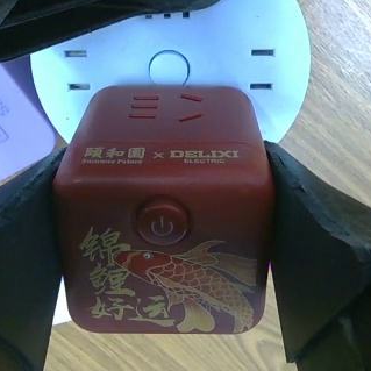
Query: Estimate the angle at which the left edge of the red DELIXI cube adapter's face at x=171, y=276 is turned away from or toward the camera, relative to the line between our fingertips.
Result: away by 1°
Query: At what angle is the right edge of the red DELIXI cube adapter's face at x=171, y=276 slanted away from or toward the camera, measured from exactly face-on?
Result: toward by 3°
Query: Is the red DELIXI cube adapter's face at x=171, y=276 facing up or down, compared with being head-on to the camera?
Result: down
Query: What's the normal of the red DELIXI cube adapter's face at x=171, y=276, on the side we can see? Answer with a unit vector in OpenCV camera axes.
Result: [-0.01, 0.49, -0.87]
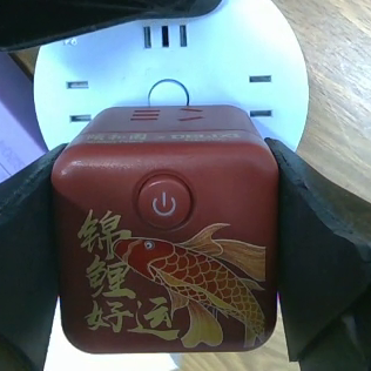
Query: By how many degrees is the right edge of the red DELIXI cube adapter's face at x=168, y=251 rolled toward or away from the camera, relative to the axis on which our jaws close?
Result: 0°
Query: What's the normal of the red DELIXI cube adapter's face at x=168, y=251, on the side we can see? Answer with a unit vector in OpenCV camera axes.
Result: [0.00, 0.27, -0.96]
